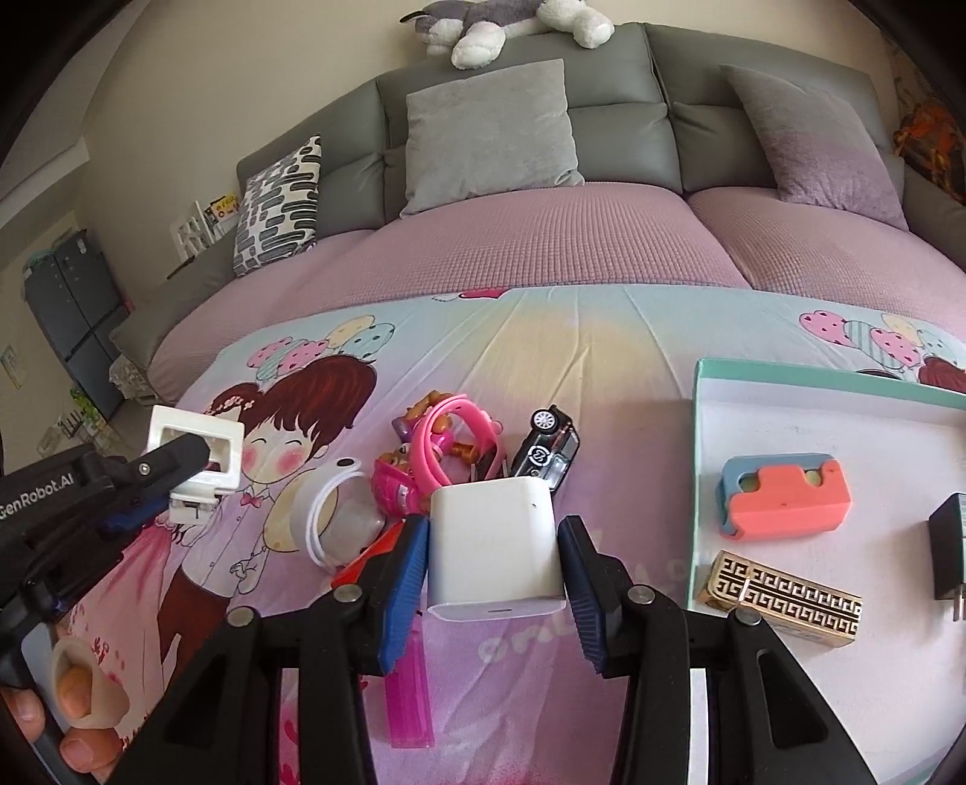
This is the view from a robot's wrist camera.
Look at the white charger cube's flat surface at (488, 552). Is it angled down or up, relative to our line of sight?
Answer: up
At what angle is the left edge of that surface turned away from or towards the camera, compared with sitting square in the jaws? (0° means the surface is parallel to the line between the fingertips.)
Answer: 6° away from the camera
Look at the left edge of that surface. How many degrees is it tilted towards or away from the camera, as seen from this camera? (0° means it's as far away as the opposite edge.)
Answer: 6° away from the camera
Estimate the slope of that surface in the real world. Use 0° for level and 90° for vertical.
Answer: 9°
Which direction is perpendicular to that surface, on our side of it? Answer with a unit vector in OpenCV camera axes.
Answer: (-0.11, -0.70, -0.71)
